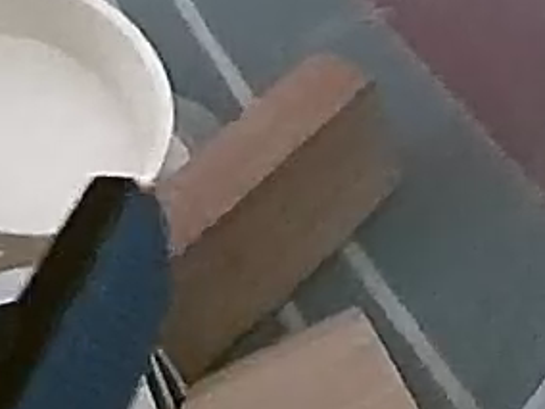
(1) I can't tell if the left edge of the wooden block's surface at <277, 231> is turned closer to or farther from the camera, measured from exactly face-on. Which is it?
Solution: Closer.
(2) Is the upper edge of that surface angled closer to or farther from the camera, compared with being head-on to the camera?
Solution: Closer.
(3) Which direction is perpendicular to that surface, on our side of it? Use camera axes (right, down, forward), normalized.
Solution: x=0.61, y=0.46, z=-0.65
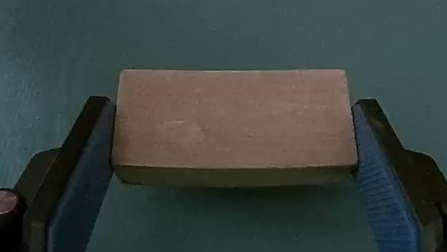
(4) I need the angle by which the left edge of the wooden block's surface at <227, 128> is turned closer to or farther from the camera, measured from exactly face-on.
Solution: 1 degree farther.
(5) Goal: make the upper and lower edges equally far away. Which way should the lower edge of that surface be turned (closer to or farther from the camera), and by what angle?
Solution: Turn it 23 degrees farther from the camera.
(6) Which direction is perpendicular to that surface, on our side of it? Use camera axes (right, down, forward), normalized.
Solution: x=-0.03, y=-0.39, z=-0.92
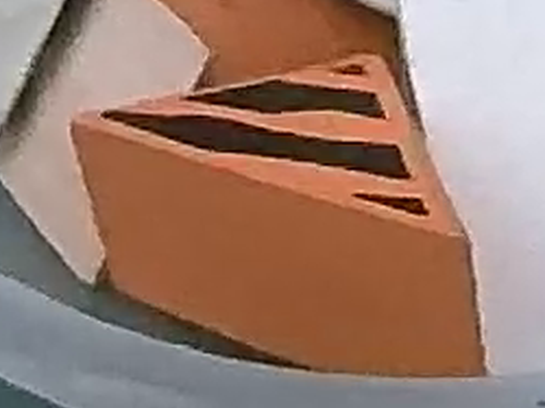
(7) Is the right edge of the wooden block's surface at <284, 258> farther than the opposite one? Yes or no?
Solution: No.
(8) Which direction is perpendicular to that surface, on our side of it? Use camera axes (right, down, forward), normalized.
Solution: x=-0.61, y=0.49, z=-0.62
